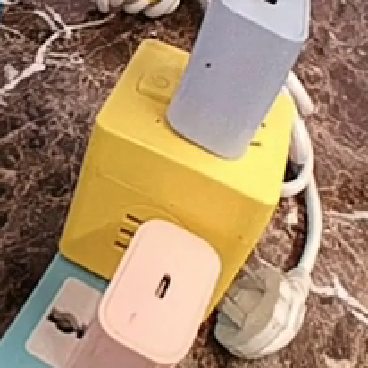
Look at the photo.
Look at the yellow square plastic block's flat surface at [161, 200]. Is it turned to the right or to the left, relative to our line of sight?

left

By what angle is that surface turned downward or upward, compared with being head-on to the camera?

down by 38 degrees

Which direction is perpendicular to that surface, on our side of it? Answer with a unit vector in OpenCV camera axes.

[-0.25, 0.58, -0.78]

